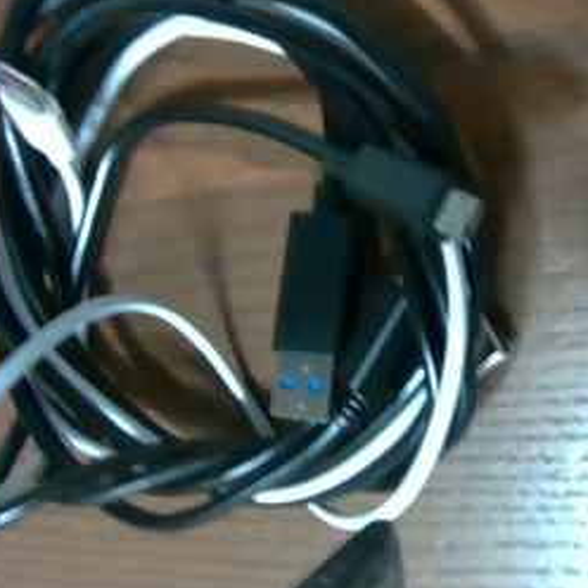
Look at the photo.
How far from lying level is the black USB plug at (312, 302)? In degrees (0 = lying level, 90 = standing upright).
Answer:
14°
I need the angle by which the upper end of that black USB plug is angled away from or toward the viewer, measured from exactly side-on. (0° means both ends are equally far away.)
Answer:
1° toward the viewer
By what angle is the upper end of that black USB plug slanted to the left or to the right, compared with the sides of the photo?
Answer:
6° to the right
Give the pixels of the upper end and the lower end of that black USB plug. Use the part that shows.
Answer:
(324, 185) and (300, 419)
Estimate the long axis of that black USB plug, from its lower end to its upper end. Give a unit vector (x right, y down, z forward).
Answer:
x=0.10, y=-1.00, z=0.00
